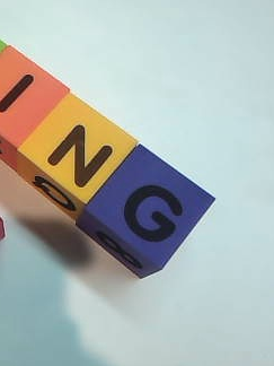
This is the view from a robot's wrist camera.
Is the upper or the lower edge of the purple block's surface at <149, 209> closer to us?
lower
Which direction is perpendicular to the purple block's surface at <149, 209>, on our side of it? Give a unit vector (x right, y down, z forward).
[0.20, -0.27, -0.94]
